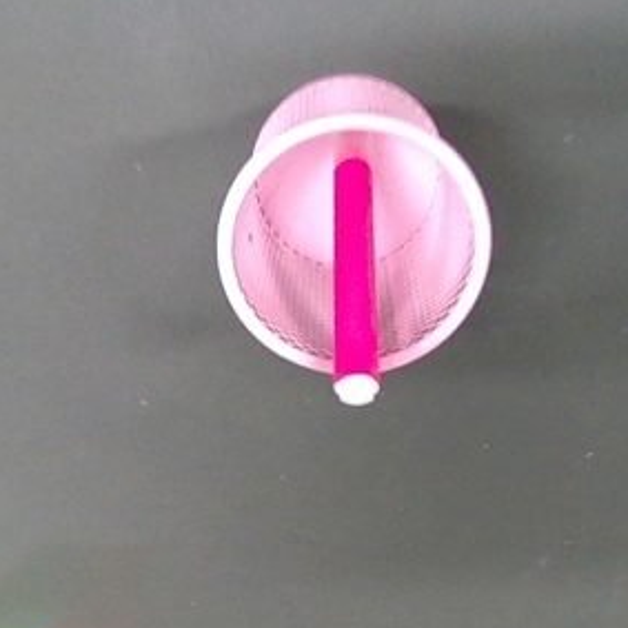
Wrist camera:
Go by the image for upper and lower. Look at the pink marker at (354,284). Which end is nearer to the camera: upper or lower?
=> Lower.
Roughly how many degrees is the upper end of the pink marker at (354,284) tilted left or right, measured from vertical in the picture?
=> 0°.
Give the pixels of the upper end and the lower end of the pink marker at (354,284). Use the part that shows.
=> (354,158) and (354,405)
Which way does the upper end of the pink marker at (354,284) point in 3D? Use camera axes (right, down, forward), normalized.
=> x=0.02, y=-0.80, z=0.60
